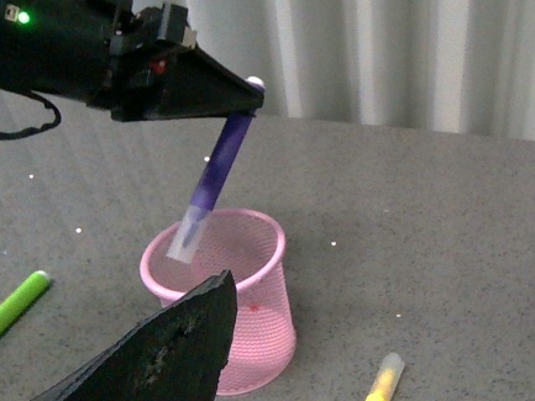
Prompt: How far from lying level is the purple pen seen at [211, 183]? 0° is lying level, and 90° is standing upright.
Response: 54 degrees.

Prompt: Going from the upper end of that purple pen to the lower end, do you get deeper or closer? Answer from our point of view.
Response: Deeper.

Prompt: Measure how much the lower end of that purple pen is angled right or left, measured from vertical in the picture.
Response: Left by 24 degrees.

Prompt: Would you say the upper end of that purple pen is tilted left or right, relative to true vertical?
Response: Right.

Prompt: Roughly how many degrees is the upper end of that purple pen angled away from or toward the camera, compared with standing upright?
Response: Away from the camera by 14 degrees.

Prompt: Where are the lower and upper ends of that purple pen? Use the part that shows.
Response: [177, 260] and [243, 110]

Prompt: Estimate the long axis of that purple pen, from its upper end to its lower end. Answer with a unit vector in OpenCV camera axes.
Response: (-0.39, 0.90, 0.20)

